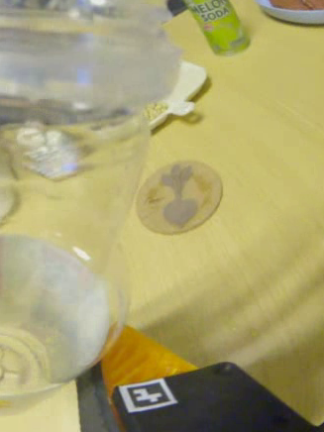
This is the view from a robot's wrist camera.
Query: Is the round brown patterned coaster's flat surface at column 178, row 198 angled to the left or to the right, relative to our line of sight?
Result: left
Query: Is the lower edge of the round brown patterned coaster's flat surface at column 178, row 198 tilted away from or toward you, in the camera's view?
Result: toward
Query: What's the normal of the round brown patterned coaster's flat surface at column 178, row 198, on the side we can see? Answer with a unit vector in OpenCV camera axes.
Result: x=-0.28, y=-0.58, z=-0.77
